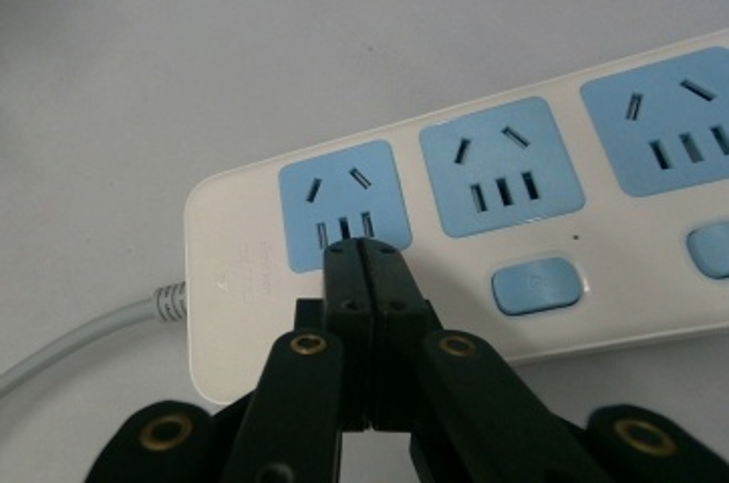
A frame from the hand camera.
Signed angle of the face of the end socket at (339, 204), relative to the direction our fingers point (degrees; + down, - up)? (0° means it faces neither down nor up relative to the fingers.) -37
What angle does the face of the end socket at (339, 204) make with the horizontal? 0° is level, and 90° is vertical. 0°
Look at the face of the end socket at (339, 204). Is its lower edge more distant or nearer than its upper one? Nearer
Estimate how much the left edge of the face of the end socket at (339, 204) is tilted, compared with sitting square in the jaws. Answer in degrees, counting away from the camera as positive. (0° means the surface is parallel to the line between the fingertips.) 17
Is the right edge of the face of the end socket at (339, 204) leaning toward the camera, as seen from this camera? Yes
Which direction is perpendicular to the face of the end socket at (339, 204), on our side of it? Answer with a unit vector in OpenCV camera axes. (-0.18, -0.31, -0.93)
